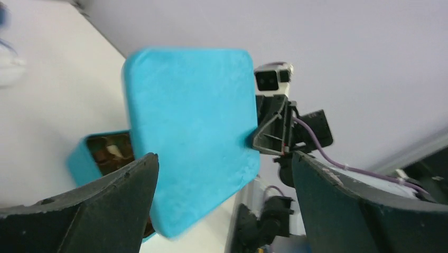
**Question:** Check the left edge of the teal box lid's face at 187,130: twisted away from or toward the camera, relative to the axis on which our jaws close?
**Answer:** toward the camera

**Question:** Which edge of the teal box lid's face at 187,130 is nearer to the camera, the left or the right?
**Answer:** the left edge

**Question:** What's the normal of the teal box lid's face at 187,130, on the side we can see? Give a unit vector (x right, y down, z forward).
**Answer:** x=0.76, y=0.03, z=-0.65

